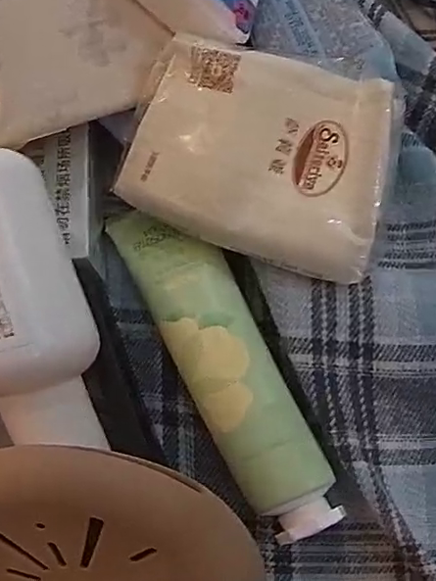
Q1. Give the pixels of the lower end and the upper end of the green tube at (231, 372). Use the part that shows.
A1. (325, 528) and (144, 206)

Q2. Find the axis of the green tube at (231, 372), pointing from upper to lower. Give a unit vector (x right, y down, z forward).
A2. (0.43, 0.81, -0.40)

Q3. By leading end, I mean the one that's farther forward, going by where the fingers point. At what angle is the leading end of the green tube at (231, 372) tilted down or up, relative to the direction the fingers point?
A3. Up by 17°

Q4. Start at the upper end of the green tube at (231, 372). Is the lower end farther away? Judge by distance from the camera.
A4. No

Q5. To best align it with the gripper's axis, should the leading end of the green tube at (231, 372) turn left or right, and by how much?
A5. Turn it right by 25°

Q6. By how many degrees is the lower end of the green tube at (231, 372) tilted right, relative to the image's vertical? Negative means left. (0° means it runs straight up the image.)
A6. 29

